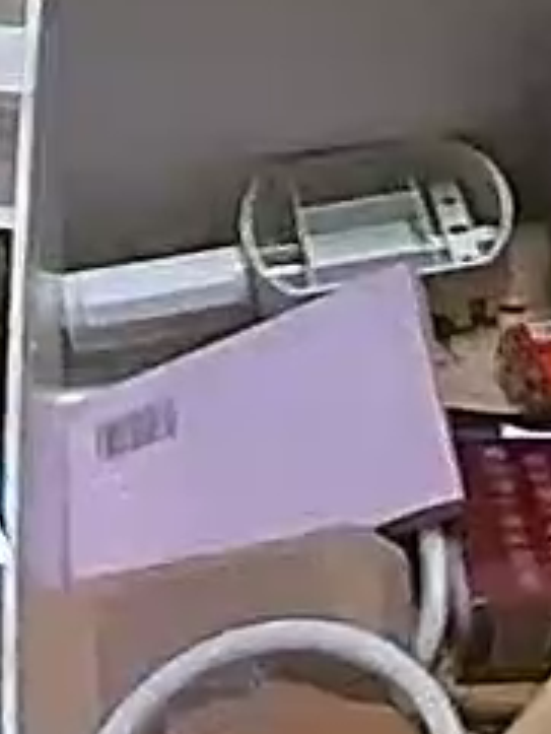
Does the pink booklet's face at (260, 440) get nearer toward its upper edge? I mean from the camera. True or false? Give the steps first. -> Normal (right, down, forward): x=-0.50, y=-0.47, z=-0.72
Result: false
